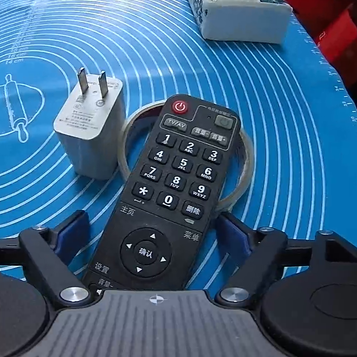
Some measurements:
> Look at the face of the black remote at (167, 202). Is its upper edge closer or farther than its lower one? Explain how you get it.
Normal (right, down, forward): [0.05, -0.32, -0.95]
Result: Farther
